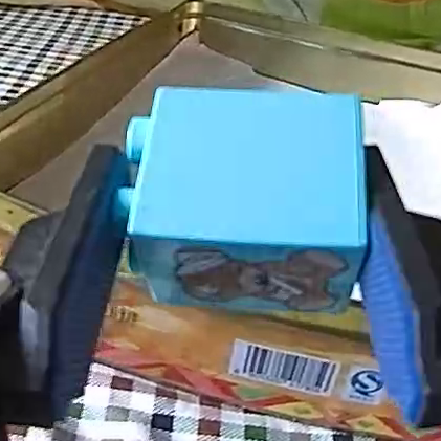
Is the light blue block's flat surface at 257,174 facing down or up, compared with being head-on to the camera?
up
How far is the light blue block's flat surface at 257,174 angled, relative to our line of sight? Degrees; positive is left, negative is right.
1
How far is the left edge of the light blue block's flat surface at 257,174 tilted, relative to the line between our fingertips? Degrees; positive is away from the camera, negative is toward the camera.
3
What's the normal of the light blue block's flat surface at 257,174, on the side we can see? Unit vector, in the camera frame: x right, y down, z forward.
x=-0.06, y=-0.46, z=-0.89
